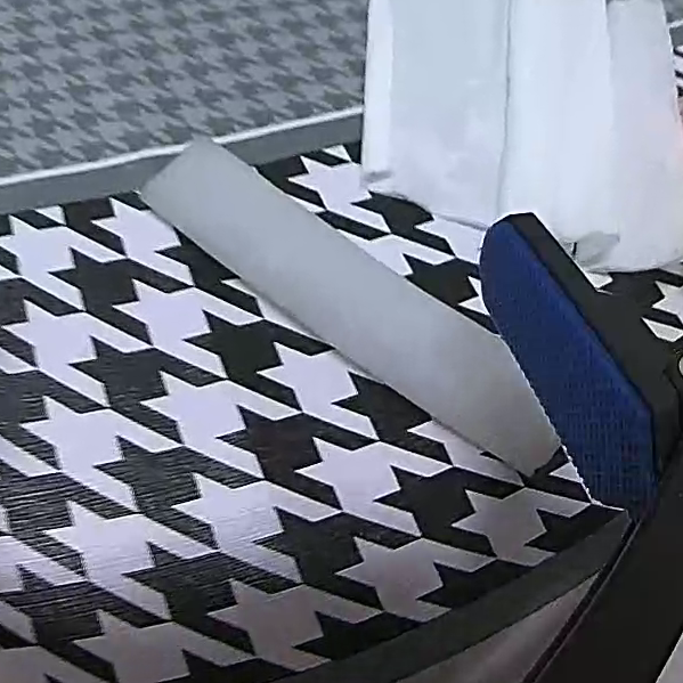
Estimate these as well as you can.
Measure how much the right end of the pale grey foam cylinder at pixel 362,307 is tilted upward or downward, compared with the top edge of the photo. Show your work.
Ends: right 560,443; left 167,159
Result: downward by 36°
